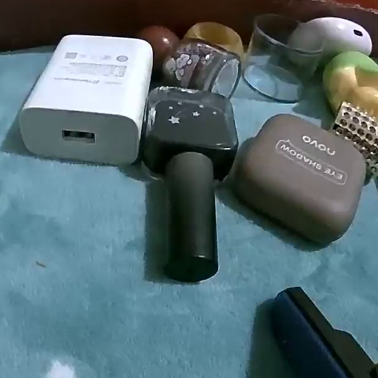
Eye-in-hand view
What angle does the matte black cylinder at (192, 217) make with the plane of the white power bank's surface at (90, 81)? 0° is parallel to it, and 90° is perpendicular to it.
4°
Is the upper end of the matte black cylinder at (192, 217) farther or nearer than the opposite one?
Farther
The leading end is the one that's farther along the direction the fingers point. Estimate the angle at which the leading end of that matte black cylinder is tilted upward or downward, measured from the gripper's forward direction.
39° up
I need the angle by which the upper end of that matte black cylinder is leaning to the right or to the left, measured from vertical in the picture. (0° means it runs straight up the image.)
3° left
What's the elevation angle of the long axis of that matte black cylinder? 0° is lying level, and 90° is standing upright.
3°
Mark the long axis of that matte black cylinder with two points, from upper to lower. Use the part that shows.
(188, 151) and (194, 282)
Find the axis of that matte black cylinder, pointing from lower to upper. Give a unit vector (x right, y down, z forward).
x=-0.05, y=-0.82, z=0.57
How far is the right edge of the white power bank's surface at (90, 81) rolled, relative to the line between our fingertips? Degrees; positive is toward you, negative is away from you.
0
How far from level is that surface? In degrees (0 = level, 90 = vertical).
2°
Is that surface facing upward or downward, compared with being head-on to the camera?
Up
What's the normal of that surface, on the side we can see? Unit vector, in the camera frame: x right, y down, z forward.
x=0.16, y=-0.62, z=-0.77
